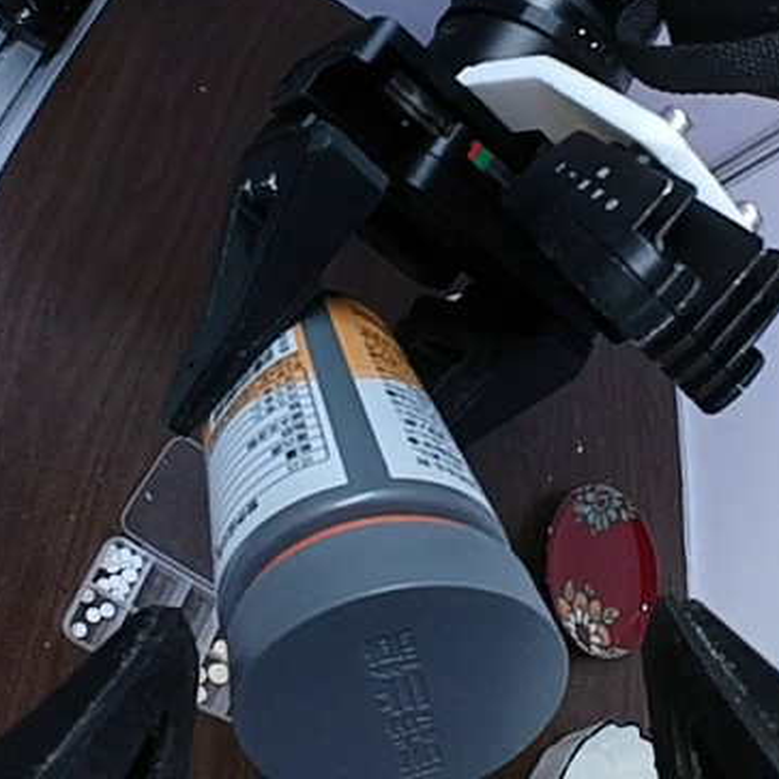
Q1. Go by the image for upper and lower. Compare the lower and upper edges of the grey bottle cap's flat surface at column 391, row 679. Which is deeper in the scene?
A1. Lower

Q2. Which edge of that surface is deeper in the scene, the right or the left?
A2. Right

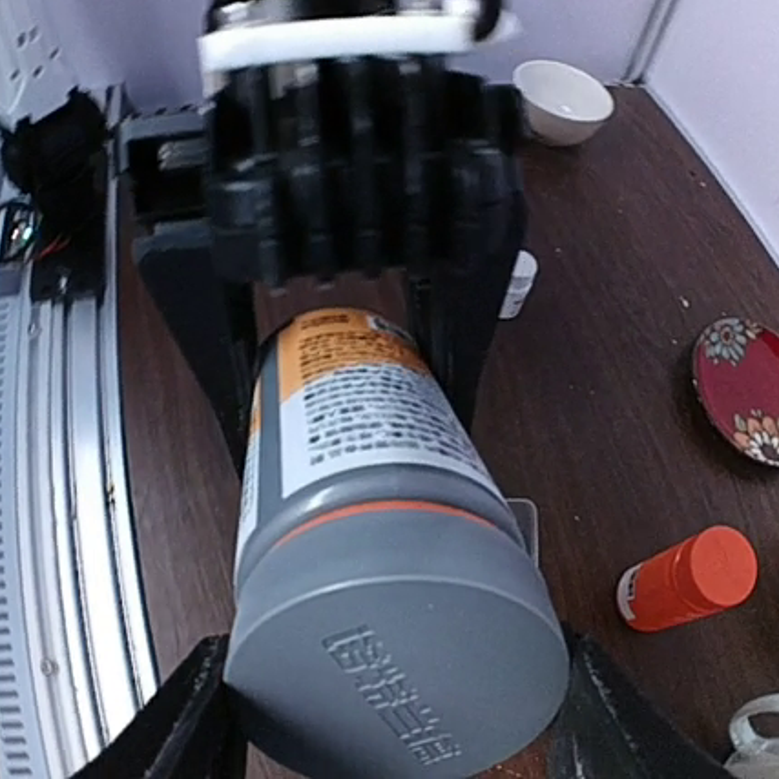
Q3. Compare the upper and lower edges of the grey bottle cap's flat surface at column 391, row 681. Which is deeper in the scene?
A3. Lower

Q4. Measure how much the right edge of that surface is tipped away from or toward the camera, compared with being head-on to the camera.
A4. 5 deg away

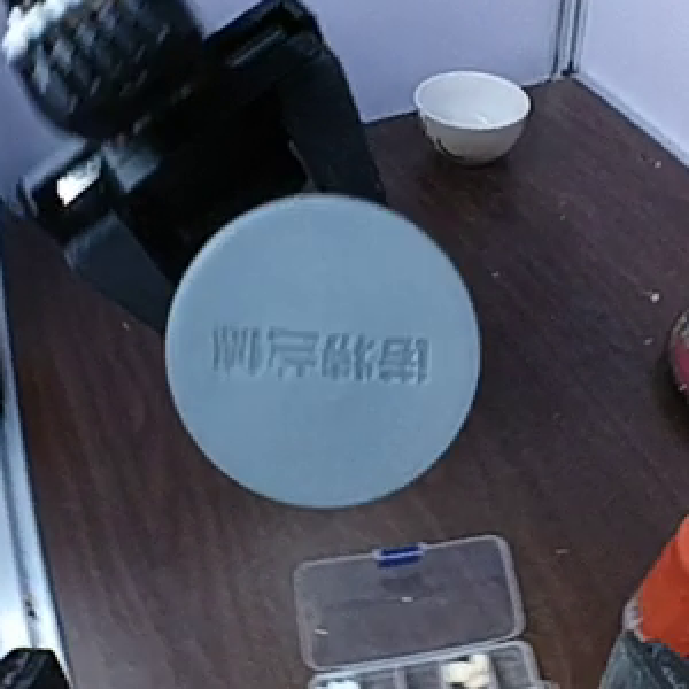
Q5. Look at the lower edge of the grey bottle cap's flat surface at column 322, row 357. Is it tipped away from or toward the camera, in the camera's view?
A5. Away

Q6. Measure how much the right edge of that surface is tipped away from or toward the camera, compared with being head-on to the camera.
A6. 3 deg toward

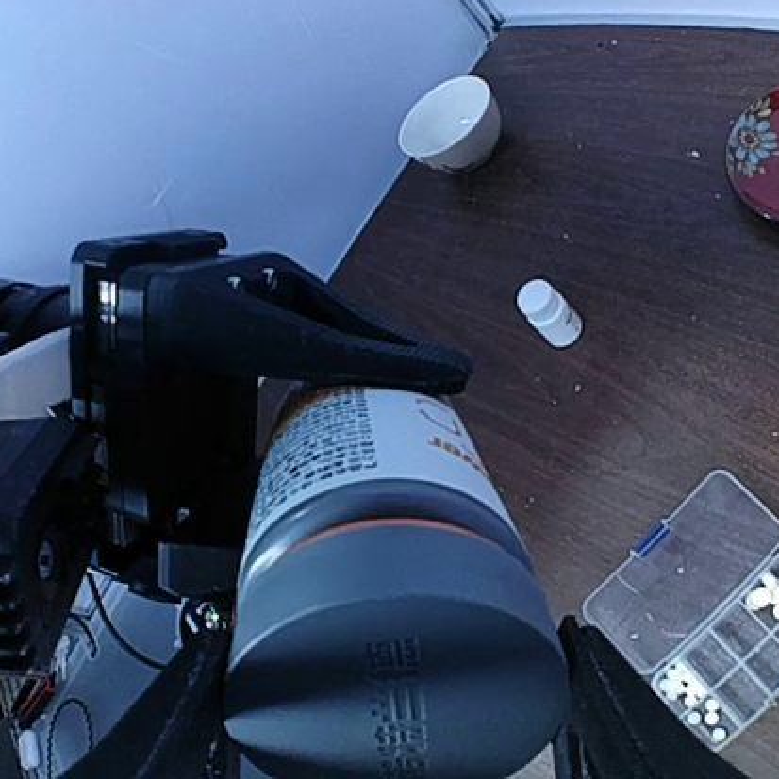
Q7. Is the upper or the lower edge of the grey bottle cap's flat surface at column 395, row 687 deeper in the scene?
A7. Lower

